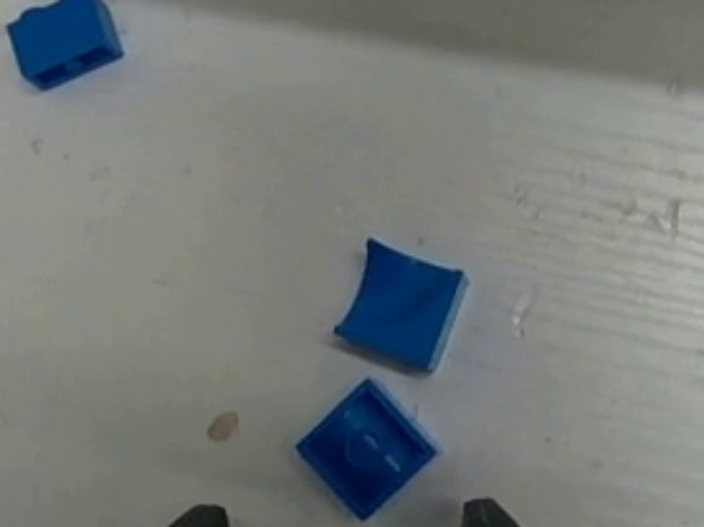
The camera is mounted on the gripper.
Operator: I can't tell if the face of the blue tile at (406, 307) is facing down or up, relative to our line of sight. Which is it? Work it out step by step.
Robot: Normal (right, down, forward): (-0.45, -0.29, -0.85)
Result: Up
